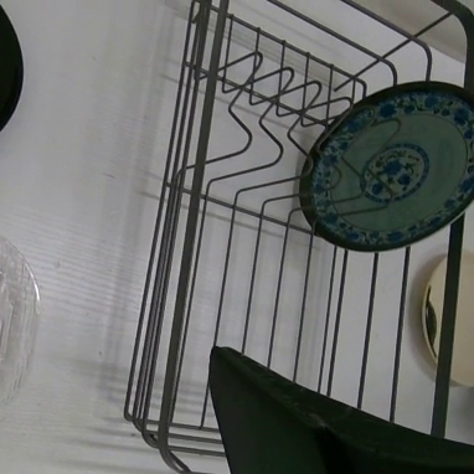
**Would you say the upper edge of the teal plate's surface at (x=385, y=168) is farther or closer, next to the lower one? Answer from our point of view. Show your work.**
Normal (right, down, forward): (-0.48, -0.13, -0.87)
Result: Farther.

